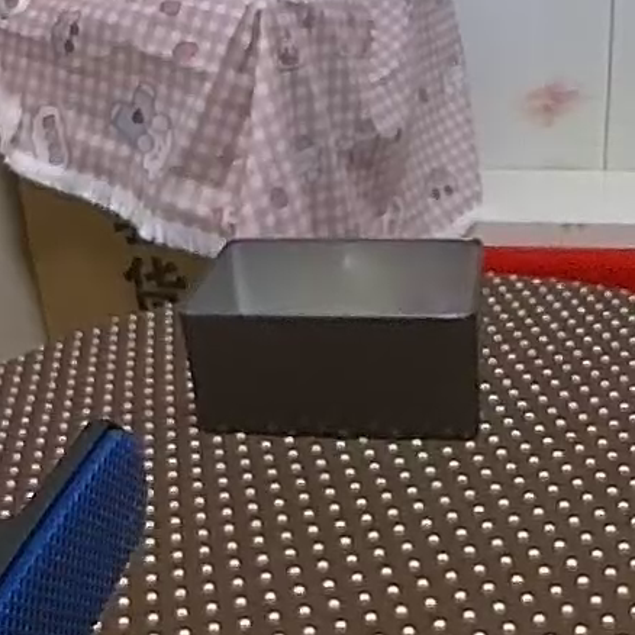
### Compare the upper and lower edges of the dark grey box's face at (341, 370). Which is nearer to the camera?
the upper edge

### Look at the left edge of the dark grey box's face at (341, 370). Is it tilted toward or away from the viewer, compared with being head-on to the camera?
away from the viewer

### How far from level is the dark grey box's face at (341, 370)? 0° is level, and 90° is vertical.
90°

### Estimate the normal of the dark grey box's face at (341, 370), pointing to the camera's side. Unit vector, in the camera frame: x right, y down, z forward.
x=-0.20, y=0.46, z=-0.87

